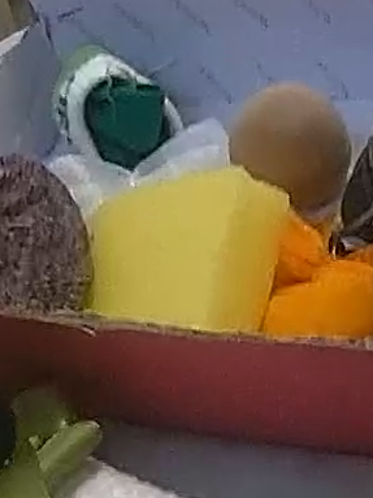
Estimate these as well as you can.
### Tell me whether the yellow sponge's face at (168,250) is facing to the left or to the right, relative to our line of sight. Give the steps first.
Normal (right, down, forward): (-0.64, -0.46, -0.62)
Result: Left.

